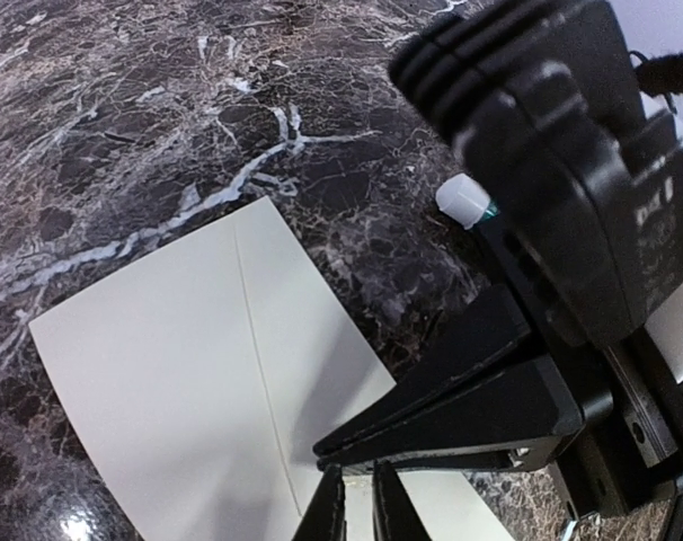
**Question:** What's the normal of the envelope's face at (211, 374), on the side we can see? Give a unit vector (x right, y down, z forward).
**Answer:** (0.29, -0.39, -0.87)

